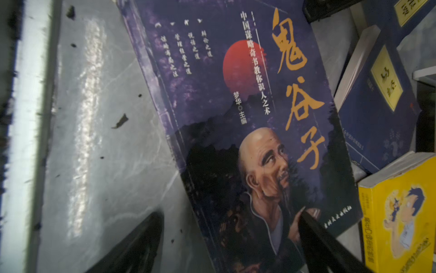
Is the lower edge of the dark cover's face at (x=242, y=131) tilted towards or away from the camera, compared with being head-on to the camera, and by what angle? 2 degrees away
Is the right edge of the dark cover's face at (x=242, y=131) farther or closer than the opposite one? Farther
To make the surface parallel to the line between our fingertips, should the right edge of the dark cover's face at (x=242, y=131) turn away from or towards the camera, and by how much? Turn it 22 degrees towards the camera
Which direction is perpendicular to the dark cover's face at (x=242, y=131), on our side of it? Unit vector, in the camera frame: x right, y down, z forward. [0.33, 0.05, -0.94]
